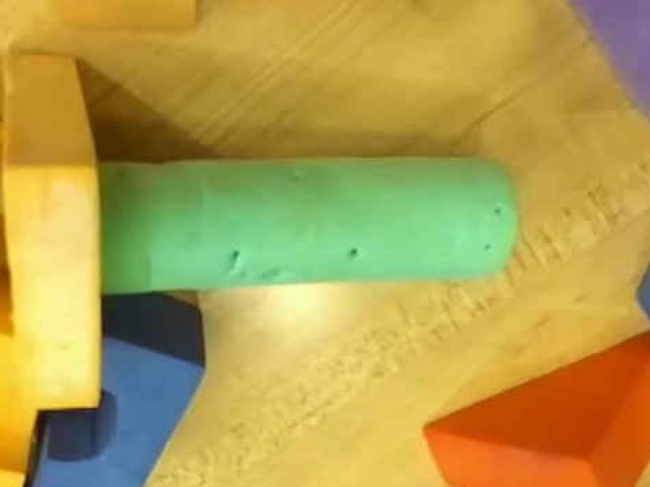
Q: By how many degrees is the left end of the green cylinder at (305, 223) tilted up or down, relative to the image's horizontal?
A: down by 3 degrees
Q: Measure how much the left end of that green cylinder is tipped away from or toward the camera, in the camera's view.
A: toward the camera by 16 degrees
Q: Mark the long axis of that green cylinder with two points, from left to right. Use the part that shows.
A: (98, 233) and (516, 213)
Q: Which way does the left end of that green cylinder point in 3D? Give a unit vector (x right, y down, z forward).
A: x=-0.96, y=0.04, z=-0.28
